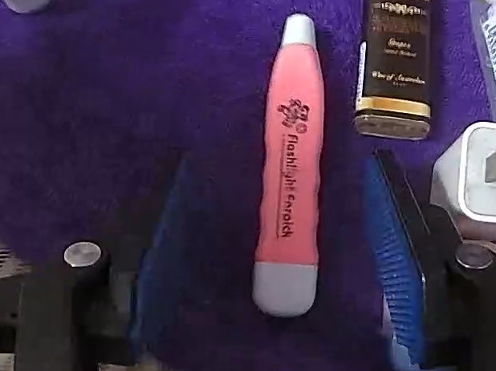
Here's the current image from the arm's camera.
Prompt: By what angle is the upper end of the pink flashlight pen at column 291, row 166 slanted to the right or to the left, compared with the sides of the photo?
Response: to the right by 4 degrees

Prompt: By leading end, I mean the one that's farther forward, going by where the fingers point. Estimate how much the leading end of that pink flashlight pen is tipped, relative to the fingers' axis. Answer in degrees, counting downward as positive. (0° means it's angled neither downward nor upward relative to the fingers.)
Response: -45

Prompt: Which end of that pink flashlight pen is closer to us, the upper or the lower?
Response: the lower end

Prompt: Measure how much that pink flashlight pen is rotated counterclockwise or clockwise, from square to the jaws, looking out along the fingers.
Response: clockwise by 5 degrees

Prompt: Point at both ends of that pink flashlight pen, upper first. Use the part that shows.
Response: column 300, row 14 and column 281, row 317

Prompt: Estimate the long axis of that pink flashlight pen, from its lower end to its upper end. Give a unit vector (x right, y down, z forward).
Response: [0.09, -0.97, 0.21]

